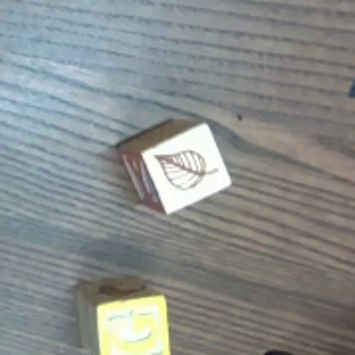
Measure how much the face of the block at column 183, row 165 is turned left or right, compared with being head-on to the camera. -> right by 24°
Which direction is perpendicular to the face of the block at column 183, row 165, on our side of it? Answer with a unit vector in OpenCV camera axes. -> x=0.40, y=0.11, z=-0.91
